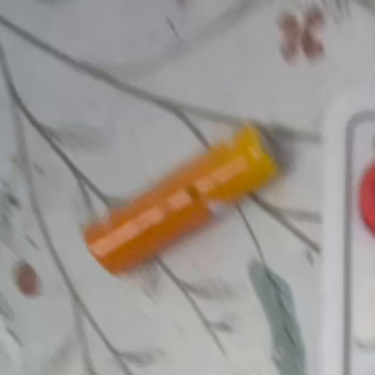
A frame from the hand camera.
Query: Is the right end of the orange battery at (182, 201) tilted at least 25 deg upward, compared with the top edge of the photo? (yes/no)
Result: yes
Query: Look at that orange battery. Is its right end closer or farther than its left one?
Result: closer
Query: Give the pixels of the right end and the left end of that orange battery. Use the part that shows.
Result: (266, 143) and (97, 260)
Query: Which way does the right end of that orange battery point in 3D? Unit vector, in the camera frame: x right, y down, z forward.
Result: x=0.80, y=-0.55, z=-0.26
